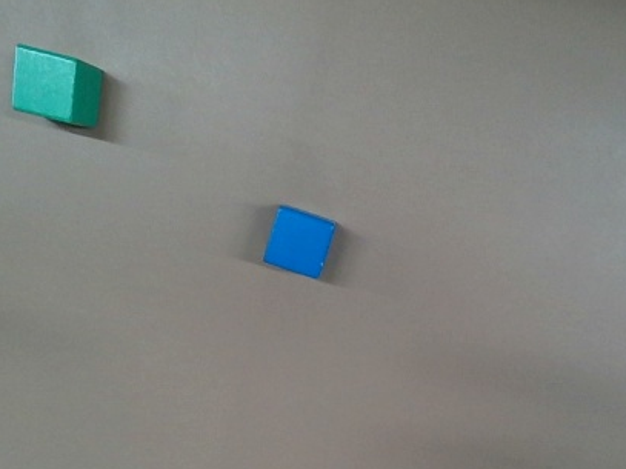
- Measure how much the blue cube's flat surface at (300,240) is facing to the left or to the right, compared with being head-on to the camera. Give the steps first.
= Normal (right, down, forward): [-0.05, 0.06, -1.00]
Result: To the left by 4 degrees
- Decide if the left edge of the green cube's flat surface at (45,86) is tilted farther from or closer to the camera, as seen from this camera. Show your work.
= Normal (right, down, forward): [-0.09, 0.08, -0.99]
Result: Farther from the camera
